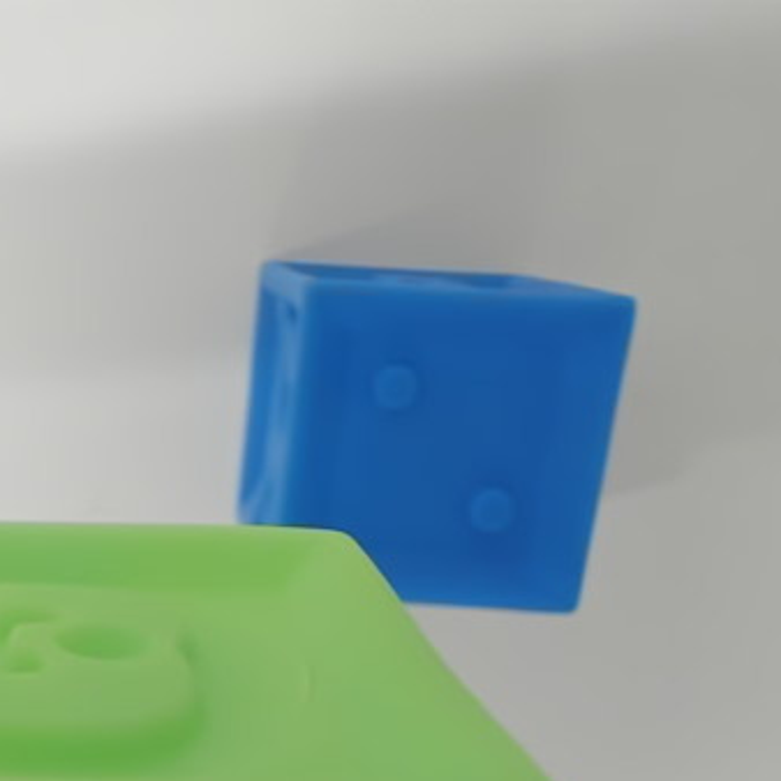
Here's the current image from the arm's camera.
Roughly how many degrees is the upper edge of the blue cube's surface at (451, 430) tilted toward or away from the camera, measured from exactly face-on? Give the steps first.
Normal (right, down, forward): (0.24, 0.12, -0.96)
Result: toward the camera by 9°
